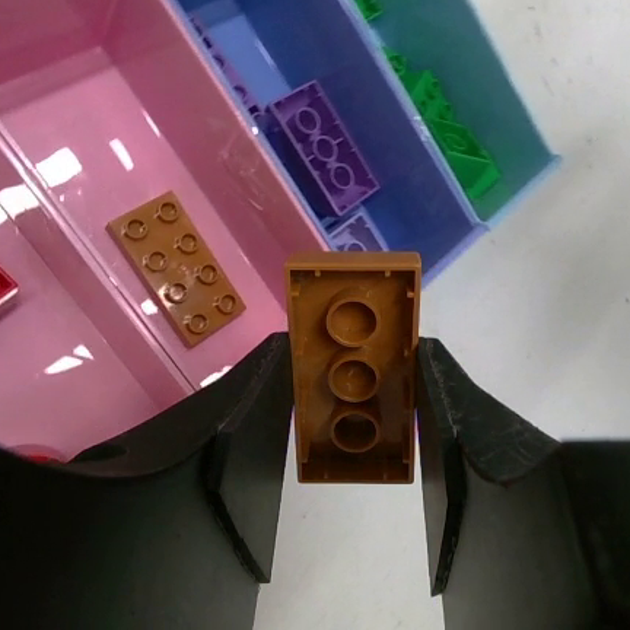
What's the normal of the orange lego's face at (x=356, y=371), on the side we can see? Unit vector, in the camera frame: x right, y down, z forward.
(-0.11, 0.39, -0.91)
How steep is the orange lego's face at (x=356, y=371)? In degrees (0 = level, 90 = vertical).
43°
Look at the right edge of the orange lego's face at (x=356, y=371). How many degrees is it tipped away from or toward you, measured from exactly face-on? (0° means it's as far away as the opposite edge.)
3° toward me
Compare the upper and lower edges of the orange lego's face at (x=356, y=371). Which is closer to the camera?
The upper edge
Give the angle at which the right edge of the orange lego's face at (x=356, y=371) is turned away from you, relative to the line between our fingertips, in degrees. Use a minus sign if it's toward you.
0
